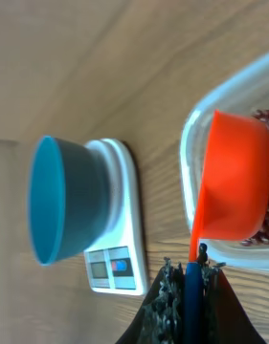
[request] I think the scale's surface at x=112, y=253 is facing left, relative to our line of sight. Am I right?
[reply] yes
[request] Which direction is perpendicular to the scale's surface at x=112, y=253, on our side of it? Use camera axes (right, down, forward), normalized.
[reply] [-0.86, 0.05, -0.51]
